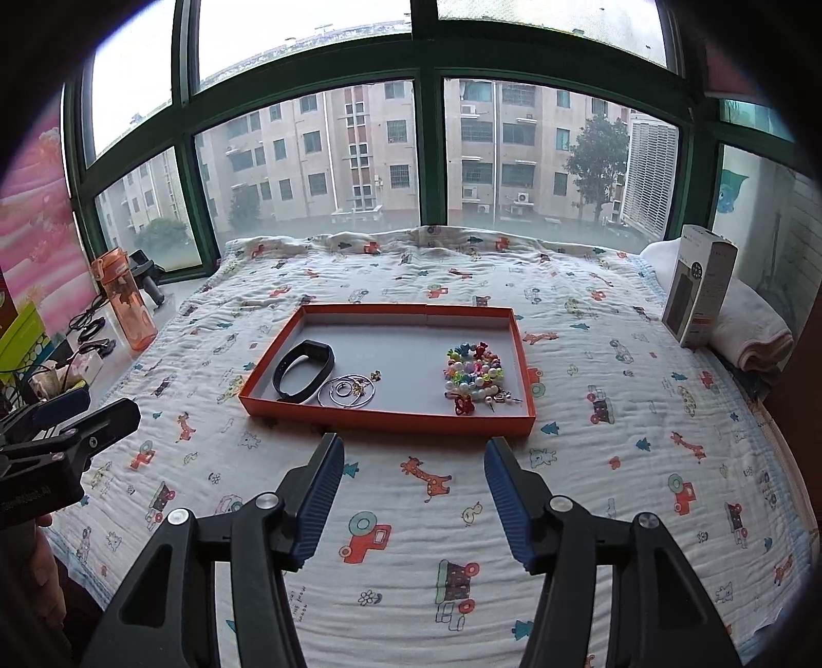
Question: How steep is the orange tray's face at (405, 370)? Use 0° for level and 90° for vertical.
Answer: 0°

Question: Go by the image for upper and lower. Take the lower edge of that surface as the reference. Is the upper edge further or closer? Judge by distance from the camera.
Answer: further

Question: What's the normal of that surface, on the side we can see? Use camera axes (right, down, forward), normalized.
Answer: [-0.06, -0.81, -0.58]

